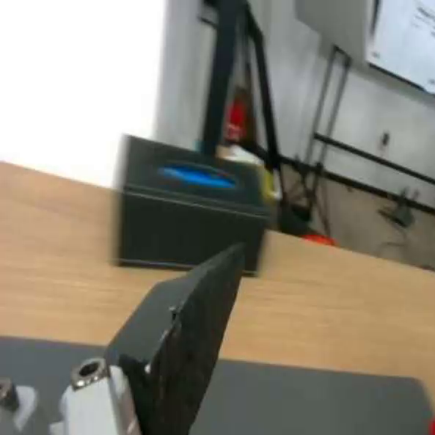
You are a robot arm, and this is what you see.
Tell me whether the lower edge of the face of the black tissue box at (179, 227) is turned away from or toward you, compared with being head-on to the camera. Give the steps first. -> Normal (right, down, forward): (0.09, 0.52, -0.85)
Result: away
